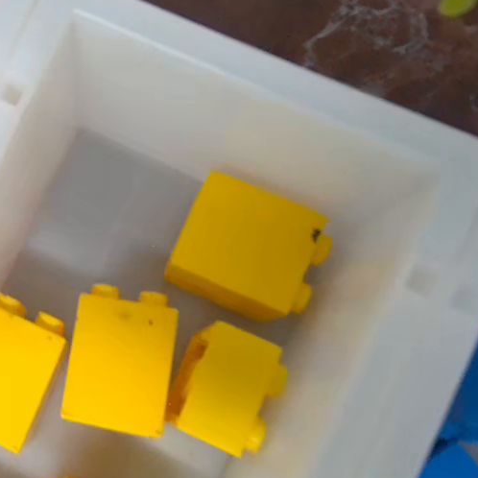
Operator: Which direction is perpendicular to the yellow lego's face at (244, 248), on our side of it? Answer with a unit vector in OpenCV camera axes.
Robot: x=0.21, y=-0.22, z=-0.95
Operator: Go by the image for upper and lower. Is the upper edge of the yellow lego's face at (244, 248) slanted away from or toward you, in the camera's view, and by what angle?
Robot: away by 12 deg
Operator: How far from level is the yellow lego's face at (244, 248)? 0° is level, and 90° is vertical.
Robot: 2 deg
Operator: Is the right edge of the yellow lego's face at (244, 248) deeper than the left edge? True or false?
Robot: true
